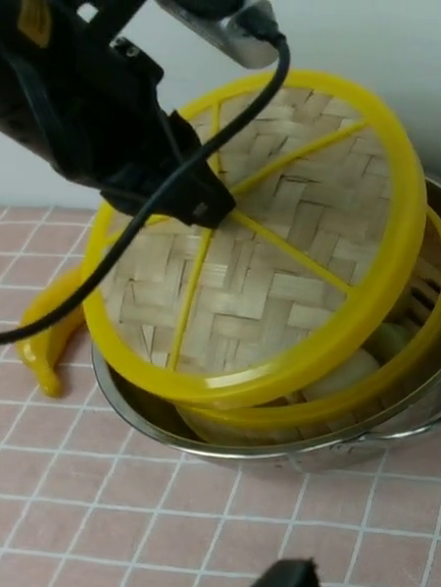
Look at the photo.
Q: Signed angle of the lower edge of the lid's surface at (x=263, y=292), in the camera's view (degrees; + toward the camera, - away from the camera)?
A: 33
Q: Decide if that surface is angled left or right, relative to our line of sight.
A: Left
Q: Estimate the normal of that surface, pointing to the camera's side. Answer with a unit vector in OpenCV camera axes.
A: (-0.47, -0.49, -0.73)
